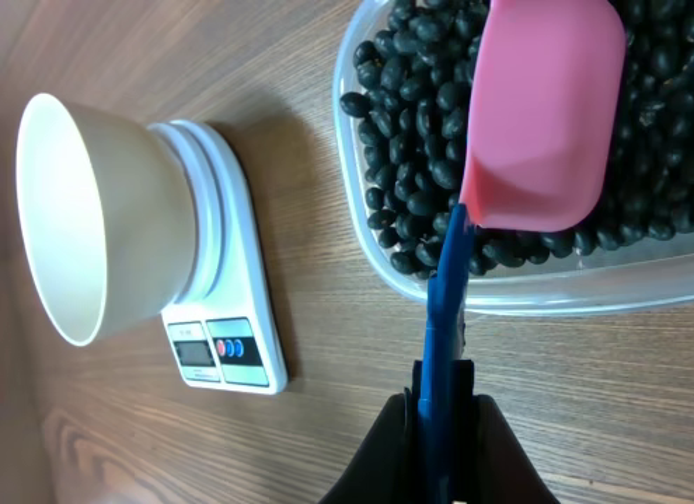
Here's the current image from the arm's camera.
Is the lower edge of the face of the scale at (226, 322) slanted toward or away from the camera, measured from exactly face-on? Away
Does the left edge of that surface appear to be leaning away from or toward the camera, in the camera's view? Away
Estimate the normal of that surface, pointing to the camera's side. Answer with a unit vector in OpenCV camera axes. [-0.71, 0.22, -0.67]
